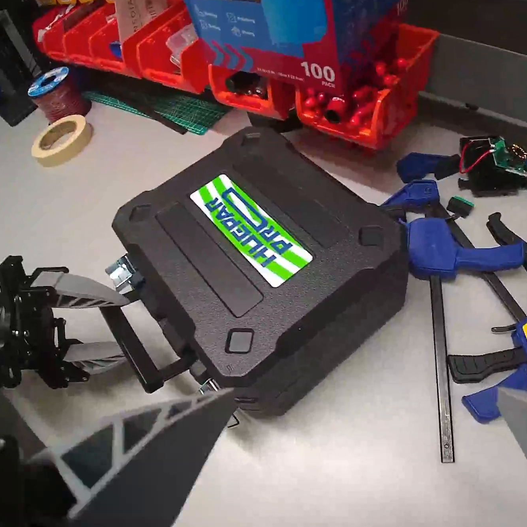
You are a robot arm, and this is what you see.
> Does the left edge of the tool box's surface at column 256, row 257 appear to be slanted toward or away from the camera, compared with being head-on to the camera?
Away.
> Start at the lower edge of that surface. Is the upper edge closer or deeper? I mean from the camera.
Deeper.
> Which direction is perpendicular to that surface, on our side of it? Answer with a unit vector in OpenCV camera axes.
[-0.27, -0.55, -0.79]
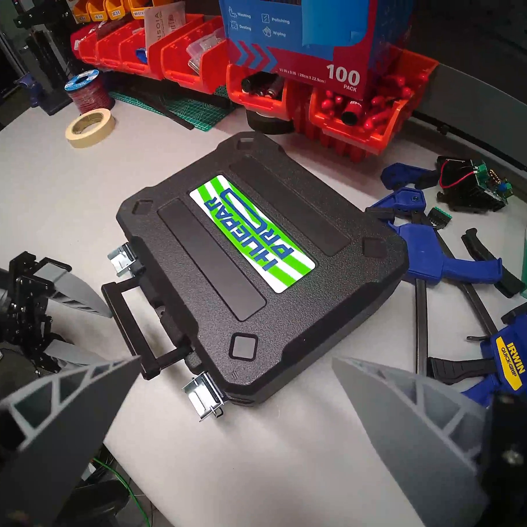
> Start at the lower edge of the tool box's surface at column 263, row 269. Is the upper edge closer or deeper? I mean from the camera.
Deeper.
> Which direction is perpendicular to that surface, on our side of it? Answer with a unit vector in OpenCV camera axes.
[-0.07, -0.50, -0.87]
